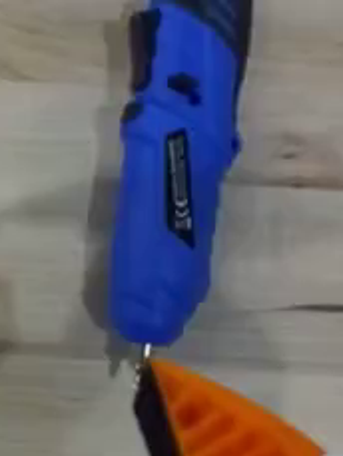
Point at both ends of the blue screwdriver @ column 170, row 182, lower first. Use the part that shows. column 148, row 346 and column 195, row 0
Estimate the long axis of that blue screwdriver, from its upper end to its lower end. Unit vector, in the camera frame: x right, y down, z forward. (-0.11, 0.99, -0.12)
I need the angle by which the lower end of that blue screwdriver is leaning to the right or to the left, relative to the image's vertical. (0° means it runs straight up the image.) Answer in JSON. {"direction": "left", "degrees": 8}
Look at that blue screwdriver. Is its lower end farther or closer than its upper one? closer
